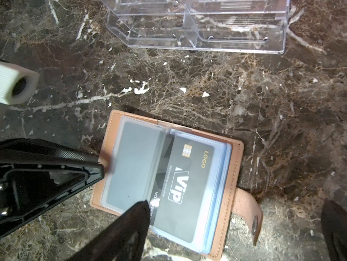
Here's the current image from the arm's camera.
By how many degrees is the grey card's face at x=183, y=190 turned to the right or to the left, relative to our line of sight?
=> 29° left
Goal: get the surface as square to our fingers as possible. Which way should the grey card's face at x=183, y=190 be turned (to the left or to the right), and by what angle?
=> turn it 16° right
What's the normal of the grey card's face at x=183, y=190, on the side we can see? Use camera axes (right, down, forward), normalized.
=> [-0.53, -0.07, -0.85]
